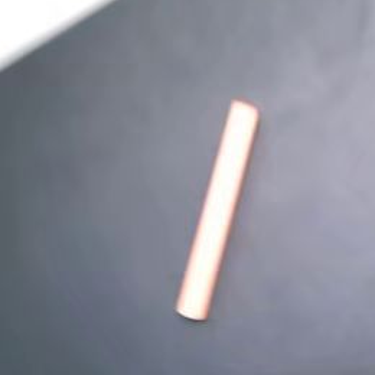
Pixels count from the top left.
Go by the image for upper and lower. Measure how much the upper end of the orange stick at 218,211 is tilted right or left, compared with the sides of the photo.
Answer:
right by 15°
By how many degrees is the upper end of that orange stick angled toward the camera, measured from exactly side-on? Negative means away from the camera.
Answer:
8
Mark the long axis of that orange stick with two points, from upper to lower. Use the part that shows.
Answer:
247,103 and 189,318
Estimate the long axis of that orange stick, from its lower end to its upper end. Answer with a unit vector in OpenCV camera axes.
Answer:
x=0.26, y=-0.96, z=-0.10
